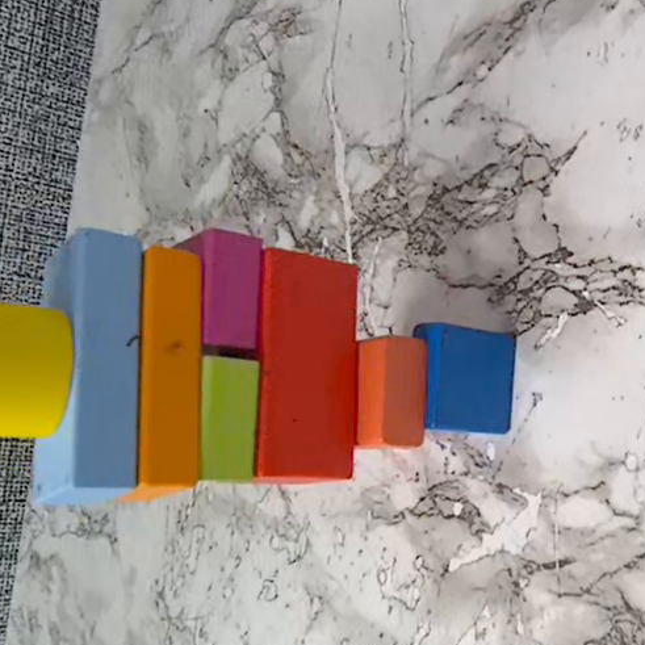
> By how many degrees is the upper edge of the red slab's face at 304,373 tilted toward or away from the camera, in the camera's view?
8° away
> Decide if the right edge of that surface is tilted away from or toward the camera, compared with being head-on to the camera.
Away
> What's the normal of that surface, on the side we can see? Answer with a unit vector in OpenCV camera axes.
(0.49, -0.16, -0.86)
